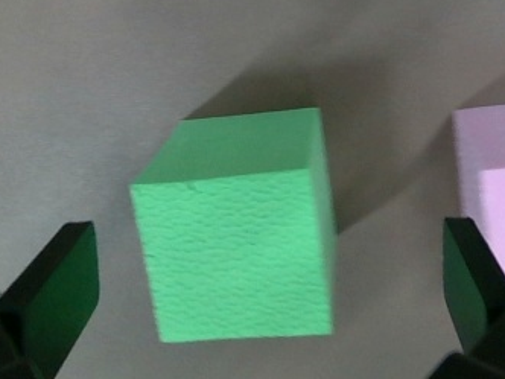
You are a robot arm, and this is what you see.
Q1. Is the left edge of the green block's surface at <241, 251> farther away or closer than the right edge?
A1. farther away

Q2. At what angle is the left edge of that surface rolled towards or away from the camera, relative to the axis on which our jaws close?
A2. 6 deg away

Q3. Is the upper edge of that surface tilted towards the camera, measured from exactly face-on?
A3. yes

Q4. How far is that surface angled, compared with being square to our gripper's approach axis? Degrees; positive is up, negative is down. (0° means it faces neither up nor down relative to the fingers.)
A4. -3

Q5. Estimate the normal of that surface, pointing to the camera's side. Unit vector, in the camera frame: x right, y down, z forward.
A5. (-0.17, 0.43, -0.89)

